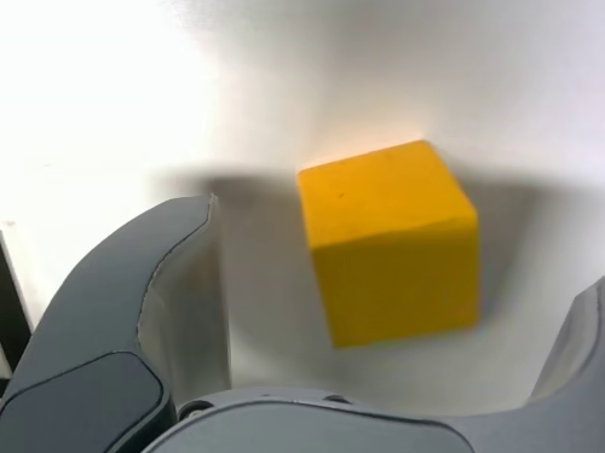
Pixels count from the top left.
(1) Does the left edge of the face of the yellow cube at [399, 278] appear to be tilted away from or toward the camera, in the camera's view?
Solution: Toward the camera.
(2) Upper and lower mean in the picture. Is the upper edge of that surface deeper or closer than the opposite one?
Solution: Closer.
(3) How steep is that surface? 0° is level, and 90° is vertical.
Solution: 6 degrees.
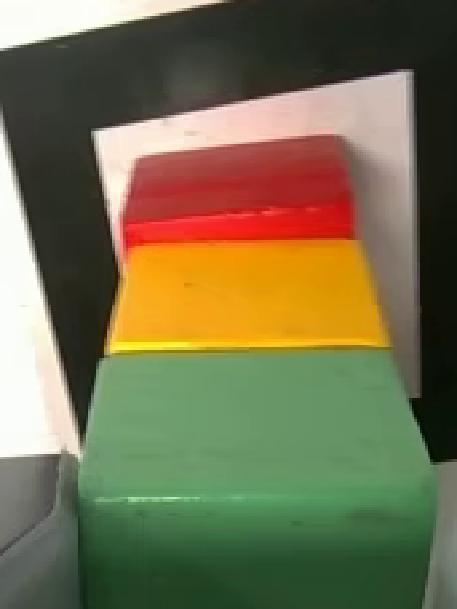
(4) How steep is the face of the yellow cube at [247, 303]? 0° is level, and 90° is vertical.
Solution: 87 degrees.
